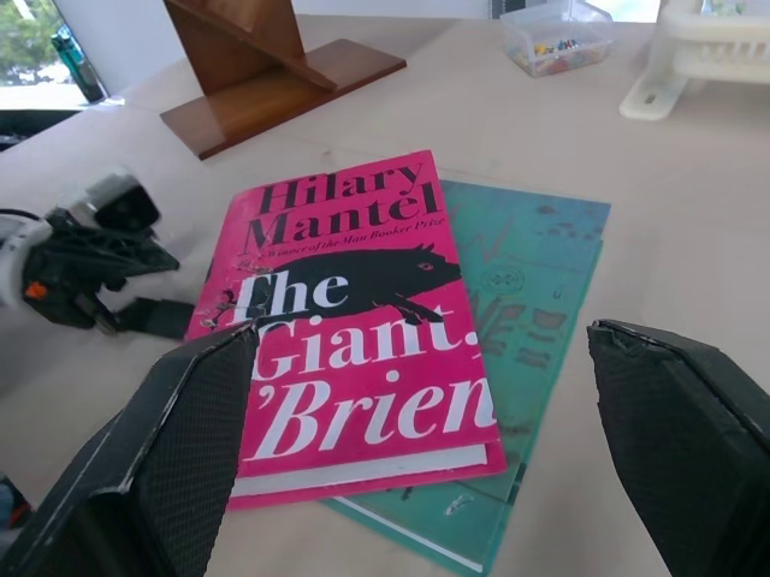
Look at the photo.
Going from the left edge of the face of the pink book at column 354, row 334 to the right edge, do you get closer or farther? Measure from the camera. closer
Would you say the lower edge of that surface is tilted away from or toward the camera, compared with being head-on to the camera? toward
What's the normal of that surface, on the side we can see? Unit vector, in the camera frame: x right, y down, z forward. (-0.20, -0.69, -0.70)
